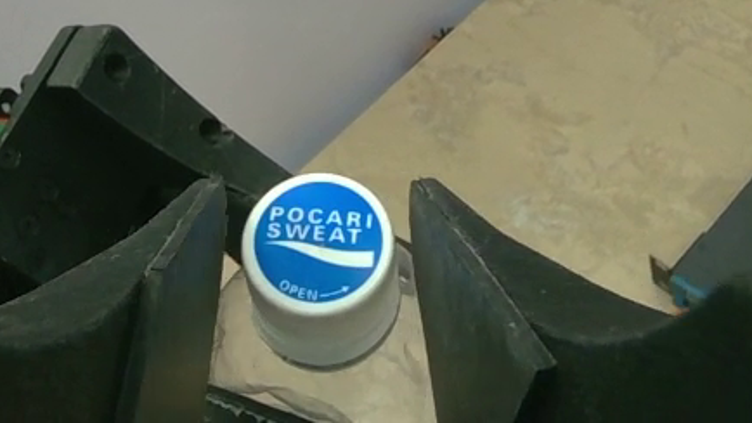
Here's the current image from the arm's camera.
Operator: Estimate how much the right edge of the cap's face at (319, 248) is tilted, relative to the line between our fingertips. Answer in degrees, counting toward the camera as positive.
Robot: 6
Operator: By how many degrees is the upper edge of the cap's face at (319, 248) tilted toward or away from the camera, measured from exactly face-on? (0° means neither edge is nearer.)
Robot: 20° away from the camera.
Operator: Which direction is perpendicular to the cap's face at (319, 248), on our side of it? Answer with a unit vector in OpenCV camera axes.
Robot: [-0.05, -0.38, -0.92]
